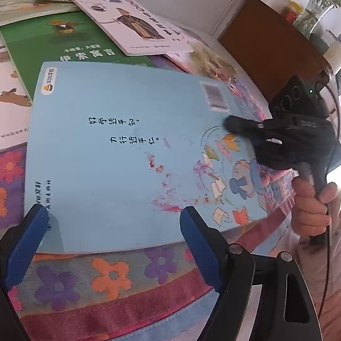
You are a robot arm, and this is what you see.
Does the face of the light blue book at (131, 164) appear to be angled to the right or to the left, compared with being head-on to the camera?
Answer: Right.
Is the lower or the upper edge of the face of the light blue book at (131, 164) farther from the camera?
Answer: Upper.
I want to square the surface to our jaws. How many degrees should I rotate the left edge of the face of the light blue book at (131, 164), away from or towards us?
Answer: Turn it 12 degrees away from us.
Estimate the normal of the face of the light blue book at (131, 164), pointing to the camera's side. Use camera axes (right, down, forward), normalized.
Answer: [0.48, -0.33, -0.81]
